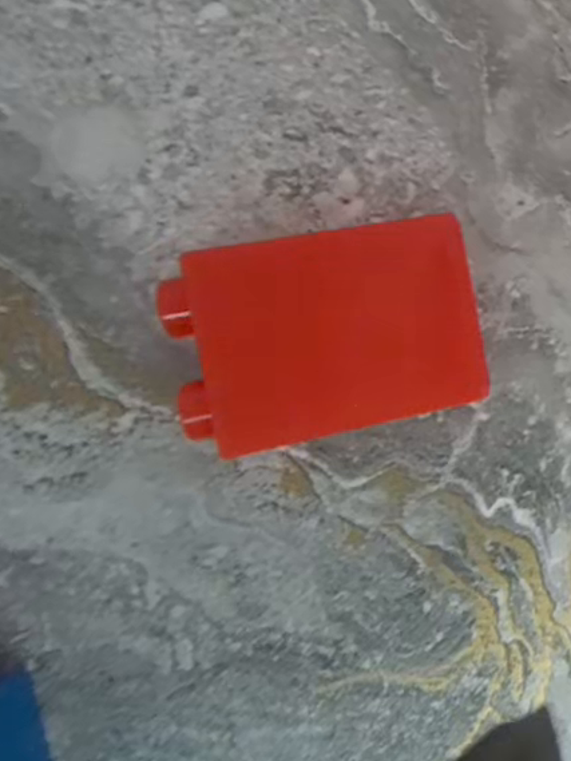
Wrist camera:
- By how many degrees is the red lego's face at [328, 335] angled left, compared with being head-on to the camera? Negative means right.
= 10
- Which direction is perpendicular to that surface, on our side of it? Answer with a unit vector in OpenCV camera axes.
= [-0.20, 0.08, -0.98]
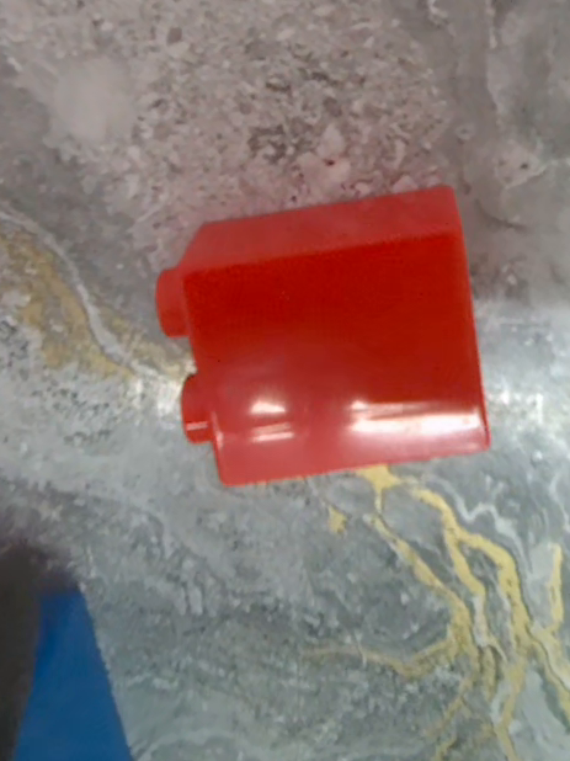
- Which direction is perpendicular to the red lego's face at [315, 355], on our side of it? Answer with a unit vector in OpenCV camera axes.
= [-0.12, 0.51, -0.85]
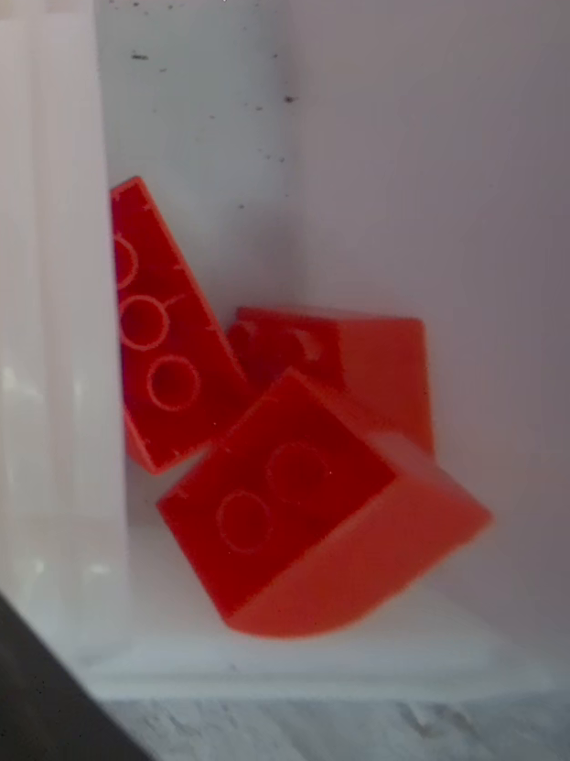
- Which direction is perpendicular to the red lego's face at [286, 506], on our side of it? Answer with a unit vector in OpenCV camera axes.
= [-0.49, -0.29, -0.82]
